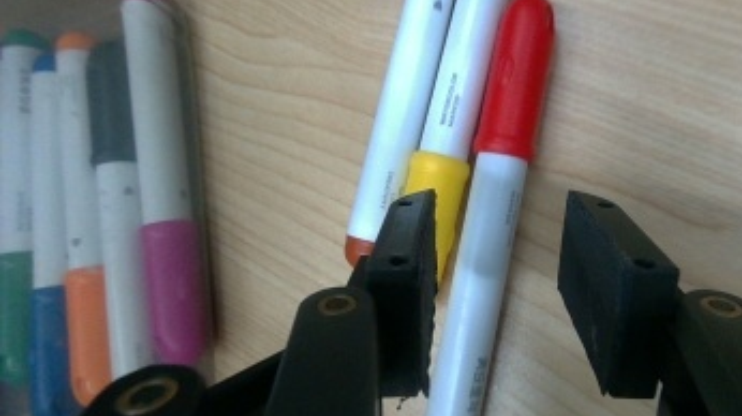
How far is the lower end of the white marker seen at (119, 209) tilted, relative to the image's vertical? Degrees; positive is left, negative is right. -4
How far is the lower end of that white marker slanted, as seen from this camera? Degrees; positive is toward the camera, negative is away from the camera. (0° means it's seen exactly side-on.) 14
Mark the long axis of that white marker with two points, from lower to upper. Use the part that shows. (132, 373) and (106, 41)
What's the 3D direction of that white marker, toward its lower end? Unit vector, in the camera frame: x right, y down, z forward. [0.15, 0.97, -0.18]
